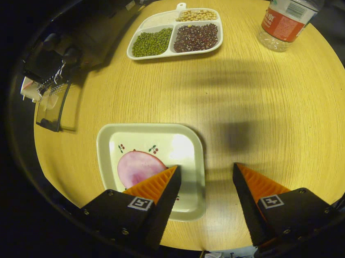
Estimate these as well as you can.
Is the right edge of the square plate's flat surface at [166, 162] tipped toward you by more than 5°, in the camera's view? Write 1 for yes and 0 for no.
1
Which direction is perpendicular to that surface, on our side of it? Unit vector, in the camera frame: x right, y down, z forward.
(-0.29, -0.03, -0.96)
